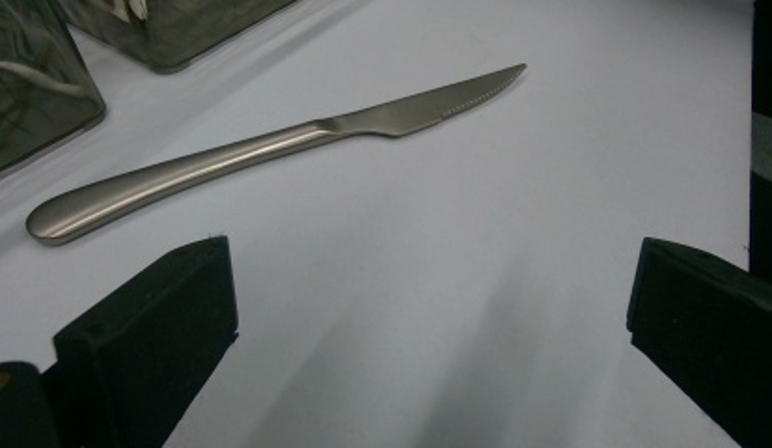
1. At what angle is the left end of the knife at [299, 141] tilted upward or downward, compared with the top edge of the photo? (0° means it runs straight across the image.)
down by 16°
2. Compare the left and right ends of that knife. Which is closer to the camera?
left
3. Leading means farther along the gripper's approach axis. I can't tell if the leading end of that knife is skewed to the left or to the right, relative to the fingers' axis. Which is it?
right
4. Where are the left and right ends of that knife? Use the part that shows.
[21, 219] and [527, 78]
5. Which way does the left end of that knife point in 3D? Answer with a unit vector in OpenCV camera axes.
(-0.87, 0.34, -0.36)
